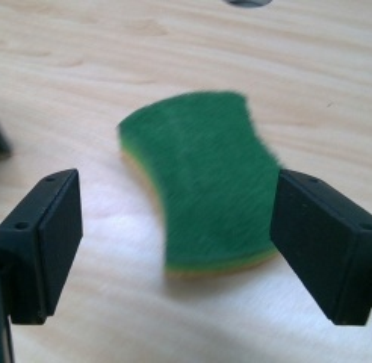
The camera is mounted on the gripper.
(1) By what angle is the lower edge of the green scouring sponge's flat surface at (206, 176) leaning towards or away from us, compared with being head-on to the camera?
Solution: 35° towards.
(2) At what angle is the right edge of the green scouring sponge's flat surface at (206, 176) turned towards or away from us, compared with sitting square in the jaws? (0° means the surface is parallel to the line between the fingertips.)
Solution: 4° towards.
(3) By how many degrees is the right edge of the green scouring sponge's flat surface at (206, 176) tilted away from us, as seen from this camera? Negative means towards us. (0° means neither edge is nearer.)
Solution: 5
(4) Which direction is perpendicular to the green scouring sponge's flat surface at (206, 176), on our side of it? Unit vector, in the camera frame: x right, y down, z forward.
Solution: [0.03, -0.55, -0.83]
